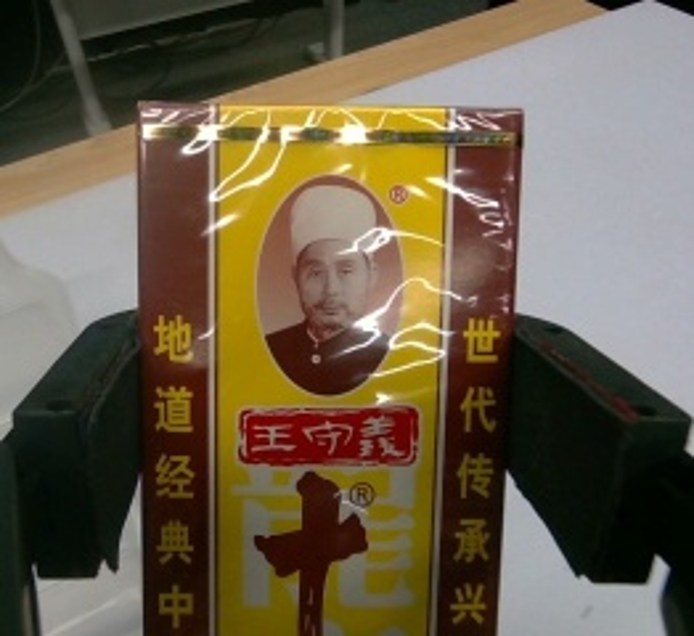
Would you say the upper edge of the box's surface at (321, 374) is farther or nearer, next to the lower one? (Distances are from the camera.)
nearer

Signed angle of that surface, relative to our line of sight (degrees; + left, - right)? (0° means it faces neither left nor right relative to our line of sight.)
-6

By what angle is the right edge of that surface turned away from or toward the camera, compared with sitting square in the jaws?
0°

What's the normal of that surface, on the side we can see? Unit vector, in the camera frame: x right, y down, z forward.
(0.14, 0.11, -0.98)

